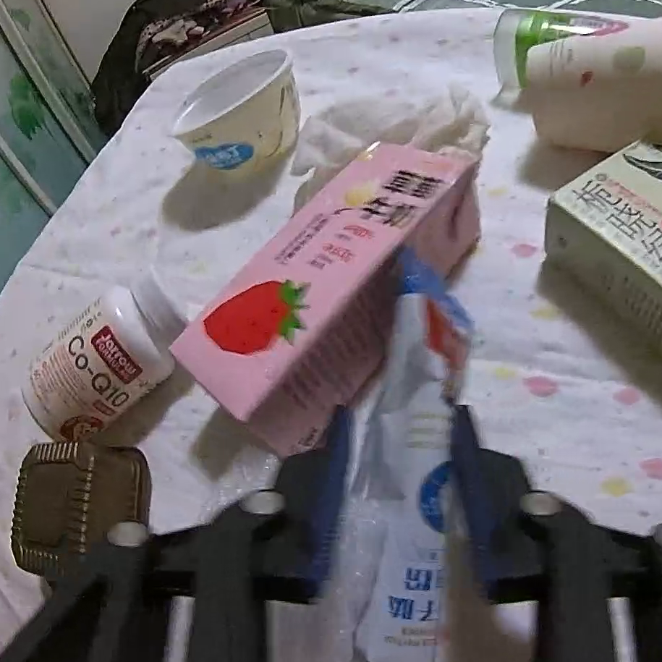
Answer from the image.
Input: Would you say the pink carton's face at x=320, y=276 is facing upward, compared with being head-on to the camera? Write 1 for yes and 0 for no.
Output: 1
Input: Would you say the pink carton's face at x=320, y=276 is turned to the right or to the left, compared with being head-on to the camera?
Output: left
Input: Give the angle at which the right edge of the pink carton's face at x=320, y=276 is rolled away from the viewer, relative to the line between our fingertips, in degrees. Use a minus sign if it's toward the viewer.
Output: -13
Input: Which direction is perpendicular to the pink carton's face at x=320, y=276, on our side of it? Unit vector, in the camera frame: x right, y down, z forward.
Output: x=-0.34, y=-0.55, z=-0.77
